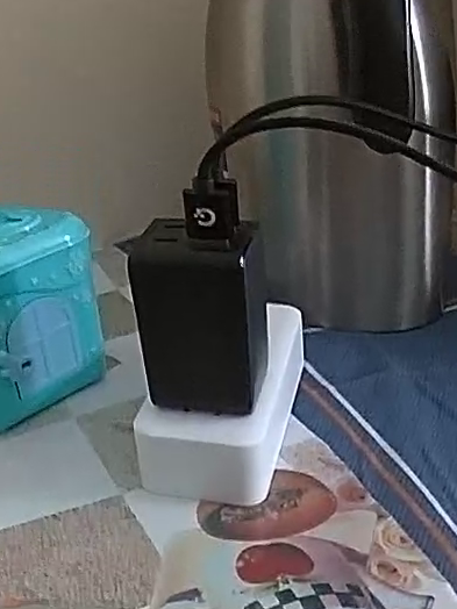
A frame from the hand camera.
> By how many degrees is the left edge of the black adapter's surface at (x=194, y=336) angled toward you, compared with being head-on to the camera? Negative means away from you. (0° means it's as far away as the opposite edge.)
-12
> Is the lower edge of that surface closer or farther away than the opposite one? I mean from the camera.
farther away
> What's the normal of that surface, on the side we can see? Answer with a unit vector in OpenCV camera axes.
(-0.14, 0.44, -0.89)
